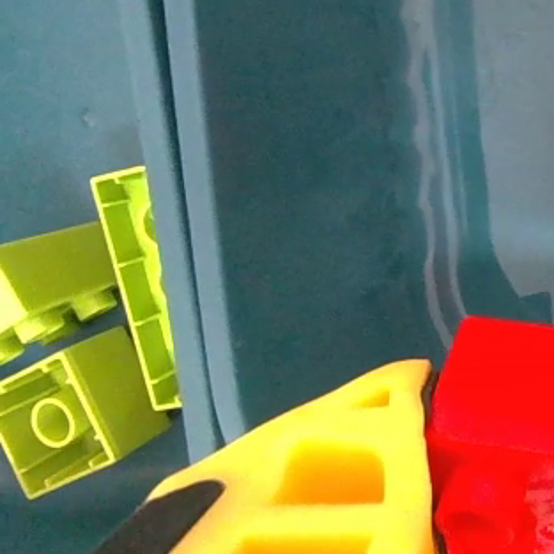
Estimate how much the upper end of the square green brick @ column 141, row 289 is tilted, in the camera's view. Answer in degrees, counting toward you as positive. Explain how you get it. Ends: upper column 115, row 171; lower column 169, row 410
Axis, lower to upper (right, down, forward): [-0.22, -0.96, -0.15]
Result: 7
